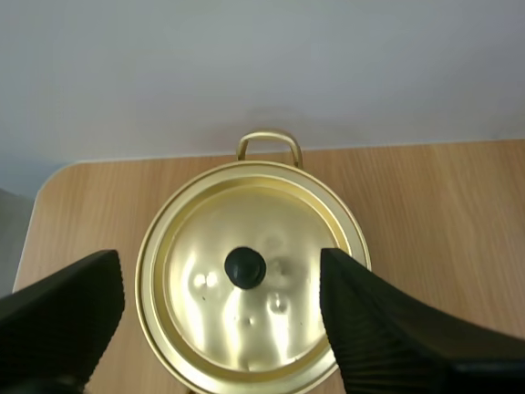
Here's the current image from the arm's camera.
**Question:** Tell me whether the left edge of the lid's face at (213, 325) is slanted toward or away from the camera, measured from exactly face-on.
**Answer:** away

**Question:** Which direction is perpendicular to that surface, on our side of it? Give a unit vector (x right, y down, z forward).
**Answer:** x=-0.12, y=-0.32, z=-0.94

